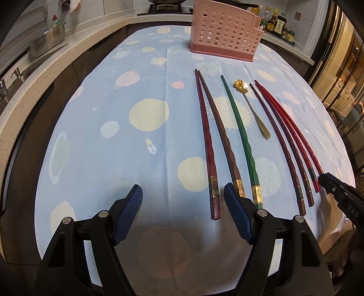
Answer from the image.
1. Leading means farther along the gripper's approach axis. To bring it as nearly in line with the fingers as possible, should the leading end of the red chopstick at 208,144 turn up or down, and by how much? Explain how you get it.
Ends: upper 195,69; lower 216,219
Axis, lower to upper (right, down, forward): (-0.02, -0.87, 0.50)
Fingers: (-0.01, -0.27, 0.96)
Result: Turn it down by 45°.
